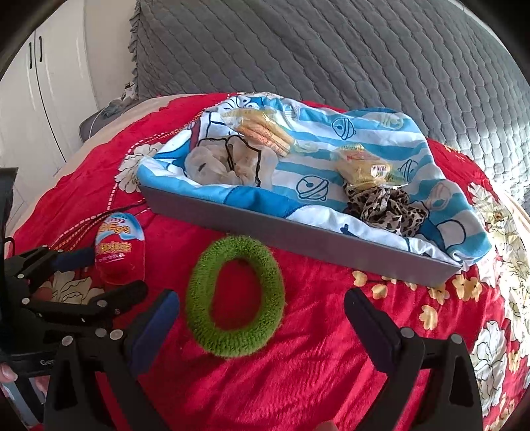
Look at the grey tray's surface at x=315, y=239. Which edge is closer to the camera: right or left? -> The right edge.
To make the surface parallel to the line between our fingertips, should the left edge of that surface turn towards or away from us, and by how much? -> Turn it towards us by 19 degrees.
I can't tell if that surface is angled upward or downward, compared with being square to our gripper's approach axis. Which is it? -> Downward.
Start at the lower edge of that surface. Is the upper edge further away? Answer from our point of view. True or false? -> False.
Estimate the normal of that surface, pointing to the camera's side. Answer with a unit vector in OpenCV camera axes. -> x=-0.32, y=0.68, z=-0.66
